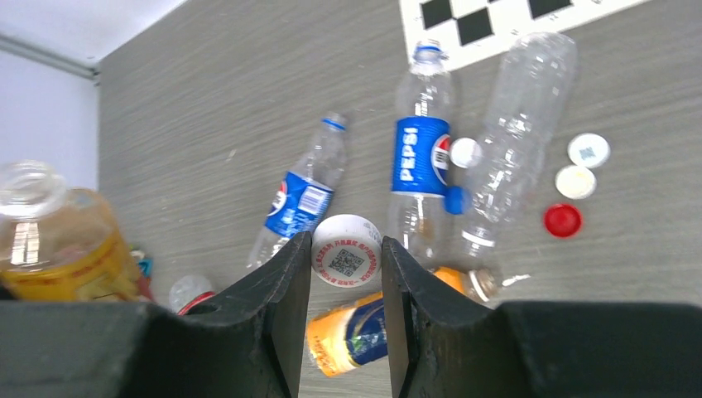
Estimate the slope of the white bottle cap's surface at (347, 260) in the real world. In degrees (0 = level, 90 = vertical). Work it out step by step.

Normal (right, down, forward): x=0.02, y=0.46, z=-0.89
Up: x=-0.50, y=-0.09, z=-0.86
Result: 45 degrees

